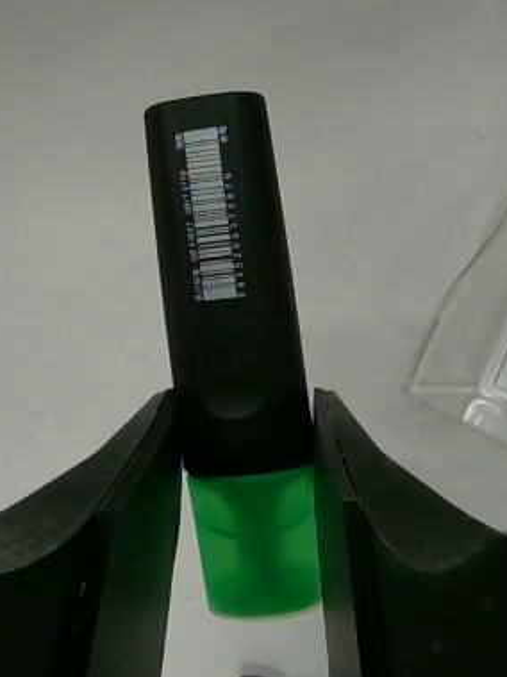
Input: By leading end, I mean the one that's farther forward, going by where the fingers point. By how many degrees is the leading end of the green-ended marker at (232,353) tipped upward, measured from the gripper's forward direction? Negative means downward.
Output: 41
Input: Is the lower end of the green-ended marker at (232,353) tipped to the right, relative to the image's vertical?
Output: Yep
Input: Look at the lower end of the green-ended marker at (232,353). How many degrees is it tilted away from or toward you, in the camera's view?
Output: 4 degrees away
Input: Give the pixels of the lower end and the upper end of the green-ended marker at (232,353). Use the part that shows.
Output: (270,616) and (196,96)
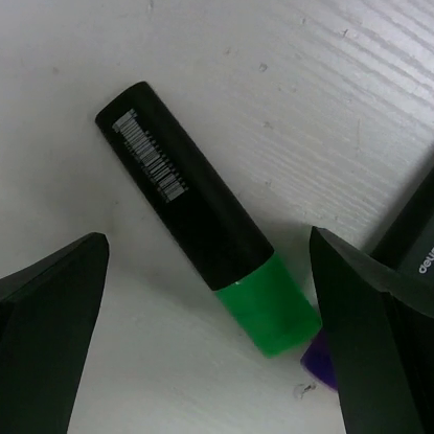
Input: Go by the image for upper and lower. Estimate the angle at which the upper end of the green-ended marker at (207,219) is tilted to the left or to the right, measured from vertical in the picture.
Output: 35 degrees left
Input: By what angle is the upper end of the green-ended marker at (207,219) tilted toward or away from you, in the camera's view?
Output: 5 degrees toward
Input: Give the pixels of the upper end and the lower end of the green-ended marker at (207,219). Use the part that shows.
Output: (119,95) and (298,348)
